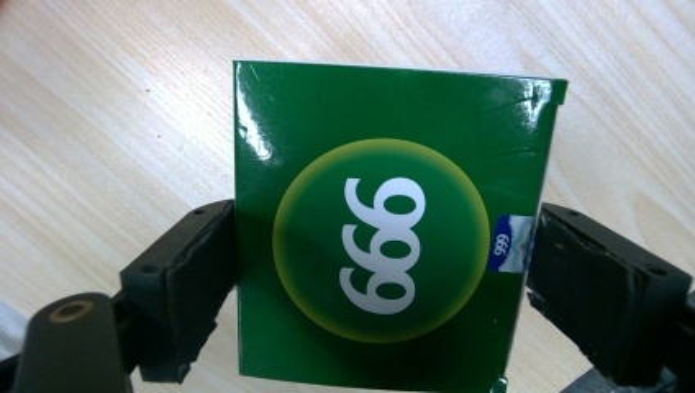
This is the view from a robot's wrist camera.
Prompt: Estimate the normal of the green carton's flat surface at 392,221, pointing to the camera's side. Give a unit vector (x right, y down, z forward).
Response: (-0.05, 0.24, -0.97)

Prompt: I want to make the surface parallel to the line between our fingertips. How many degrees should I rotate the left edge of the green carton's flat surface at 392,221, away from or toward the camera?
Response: turn it 3° toward the camera

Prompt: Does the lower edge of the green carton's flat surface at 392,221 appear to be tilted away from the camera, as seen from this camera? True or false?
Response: true

